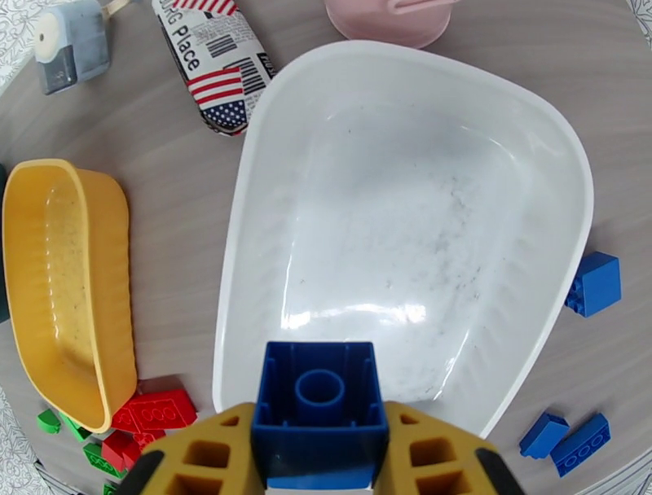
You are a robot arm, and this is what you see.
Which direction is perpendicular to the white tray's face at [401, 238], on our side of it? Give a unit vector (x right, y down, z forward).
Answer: (-0.12, 0.15, -0.98)
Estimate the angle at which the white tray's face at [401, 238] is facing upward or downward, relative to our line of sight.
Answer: 7 deg downward
